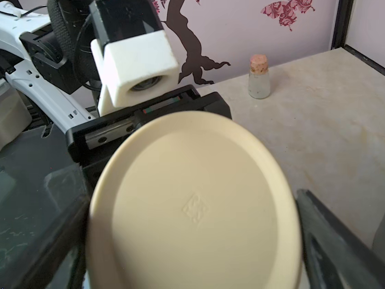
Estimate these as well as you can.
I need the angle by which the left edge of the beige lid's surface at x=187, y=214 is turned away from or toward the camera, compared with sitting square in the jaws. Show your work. Normal (right, down, forward): x=0.02, y=-0.32, z=-0.95
Line between the fingertips: x=1.00, y=0.01, z=-0.01
Result: Toward by 2 degrees
